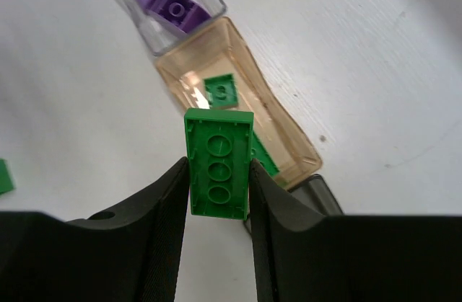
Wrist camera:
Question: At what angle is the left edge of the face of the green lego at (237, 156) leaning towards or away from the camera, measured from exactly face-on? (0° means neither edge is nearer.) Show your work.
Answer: Normal (right, down, forward): [-0.08, 0.54, -0.84]
Result: Away by 4°.

